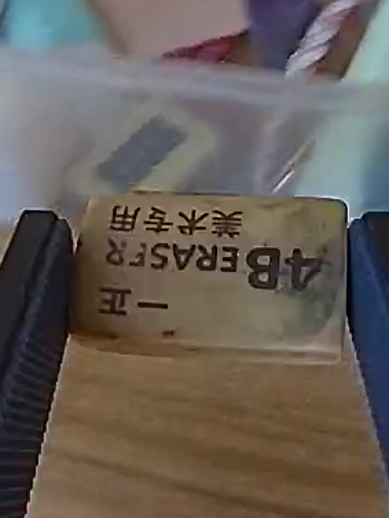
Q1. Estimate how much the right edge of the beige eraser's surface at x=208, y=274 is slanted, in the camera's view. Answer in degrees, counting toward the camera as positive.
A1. 4

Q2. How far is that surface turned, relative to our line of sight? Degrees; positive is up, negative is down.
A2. 16

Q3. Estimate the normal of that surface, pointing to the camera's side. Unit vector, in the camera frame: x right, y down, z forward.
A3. (-0.09, -0.29, -0.95)

